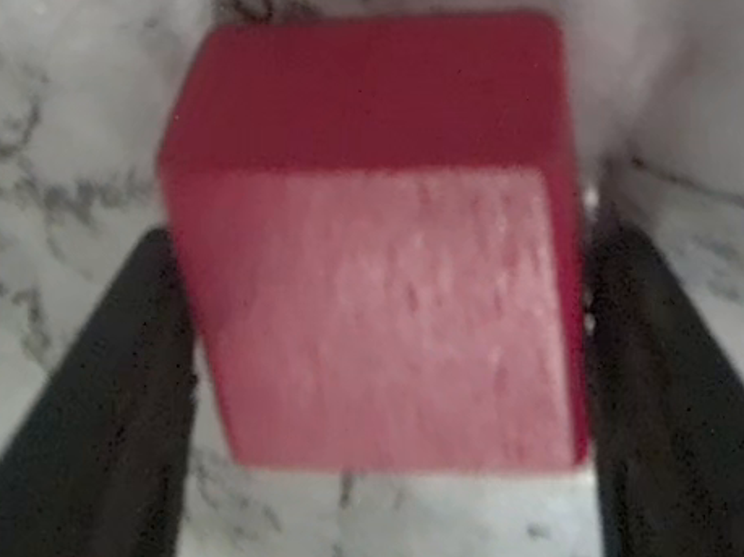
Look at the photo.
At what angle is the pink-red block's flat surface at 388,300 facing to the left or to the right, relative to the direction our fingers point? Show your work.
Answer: Normal (right, down, forward): (-0.10, 0.73, -0.68)
Fingers: (0.00, -0.81, 0.59)
Result: left by 6°
